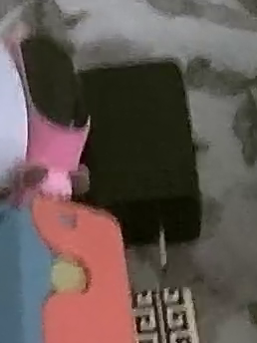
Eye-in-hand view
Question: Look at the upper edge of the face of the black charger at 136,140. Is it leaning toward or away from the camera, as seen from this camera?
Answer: away

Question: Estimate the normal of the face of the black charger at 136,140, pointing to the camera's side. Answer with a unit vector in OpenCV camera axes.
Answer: [-0.02, -0.52, -0.85]

